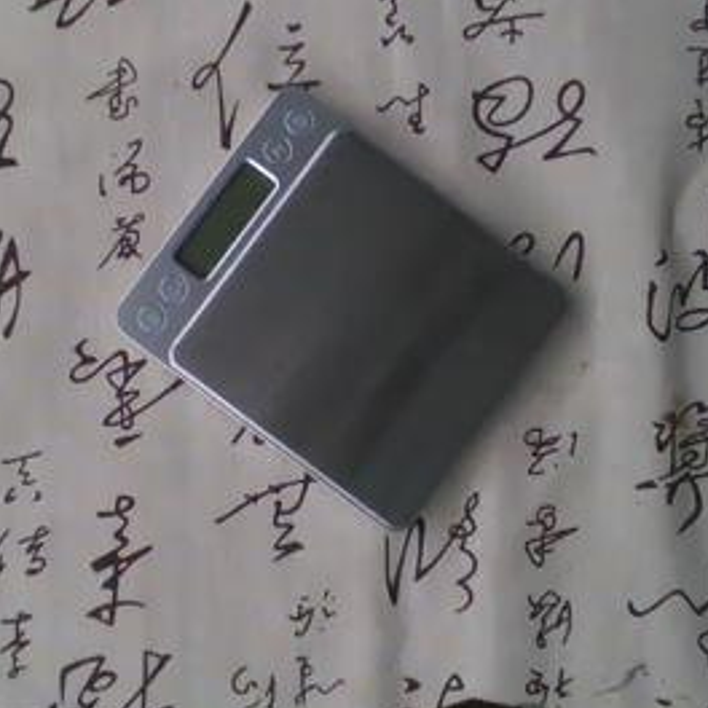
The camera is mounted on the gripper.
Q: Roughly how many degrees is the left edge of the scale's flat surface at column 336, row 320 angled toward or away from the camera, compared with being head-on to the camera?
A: Toward the camera by 3 degrees
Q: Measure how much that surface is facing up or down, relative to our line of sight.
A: Up by 2 degrees
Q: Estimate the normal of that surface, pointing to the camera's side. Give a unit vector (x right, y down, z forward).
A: (0.07, -0.01, -1.00)
